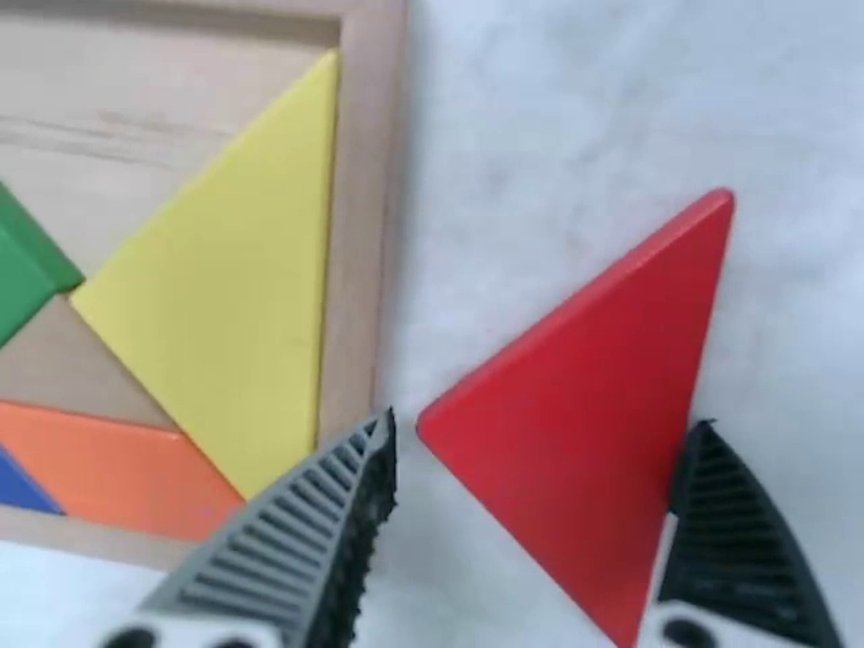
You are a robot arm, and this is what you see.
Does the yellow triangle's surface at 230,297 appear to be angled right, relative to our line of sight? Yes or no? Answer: No.
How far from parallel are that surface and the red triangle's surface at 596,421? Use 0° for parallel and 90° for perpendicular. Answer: 2 degrees.
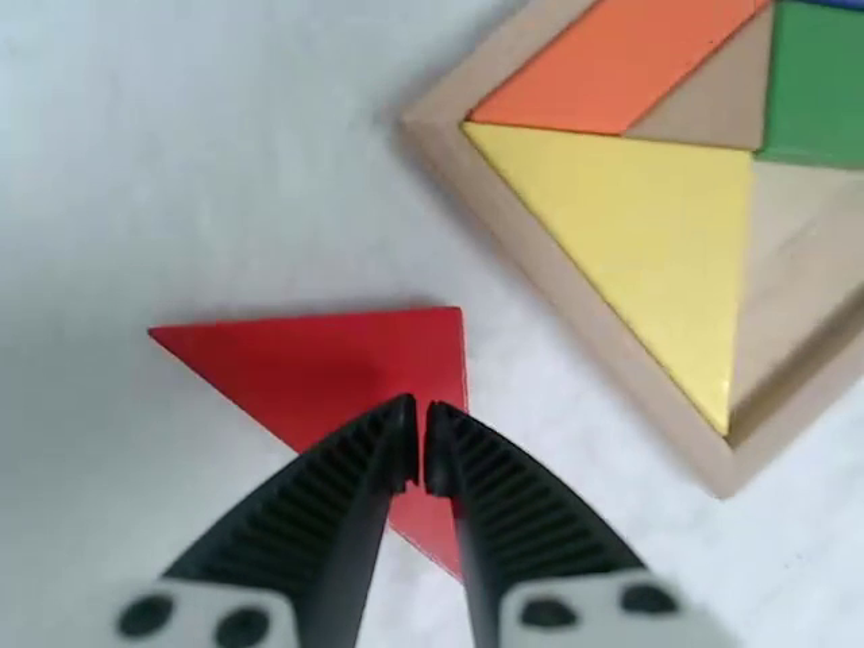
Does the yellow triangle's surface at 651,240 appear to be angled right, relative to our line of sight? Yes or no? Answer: Yes.
